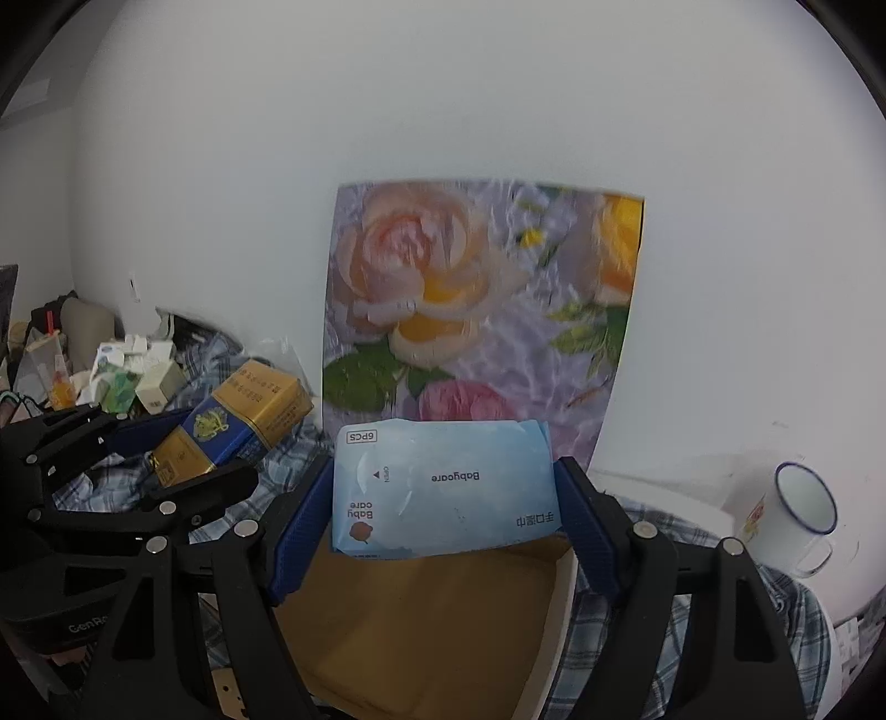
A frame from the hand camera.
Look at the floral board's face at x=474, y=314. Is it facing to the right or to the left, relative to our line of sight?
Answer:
Left.
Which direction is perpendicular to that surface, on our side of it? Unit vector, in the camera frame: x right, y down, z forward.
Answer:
[-0.41, 0.18, -0.89]
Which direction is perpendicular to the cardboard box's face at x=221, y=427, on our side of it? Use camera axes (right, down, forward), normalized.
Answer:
[-0.10, -0.75, -0.66]
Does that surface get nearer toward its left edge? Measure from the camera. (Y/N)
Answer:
N
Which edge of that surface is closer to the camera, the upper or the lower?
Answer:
Lower.
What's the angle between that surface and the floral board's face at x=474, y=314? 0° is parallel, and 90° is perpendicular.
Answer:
60°.
